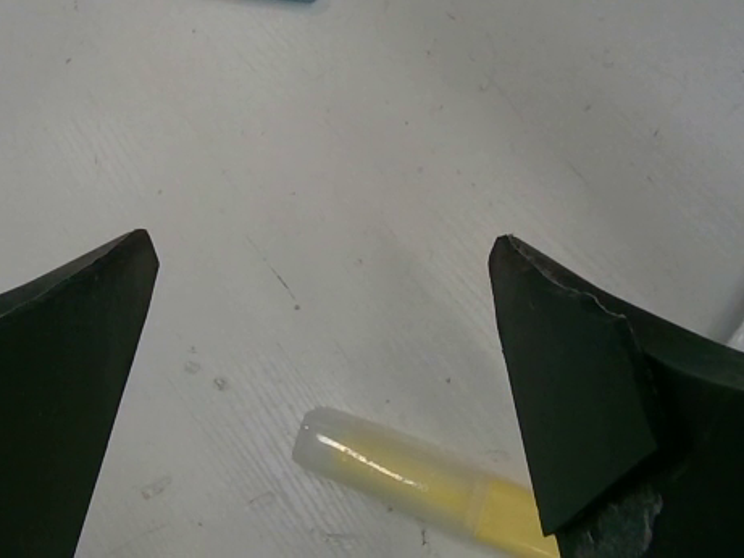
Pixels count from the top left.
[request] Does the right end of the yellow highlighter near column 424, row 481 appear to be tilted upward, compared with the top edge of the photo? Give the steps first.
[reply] Ends: right column 562, row 541; left column 300, row 426
Result: no
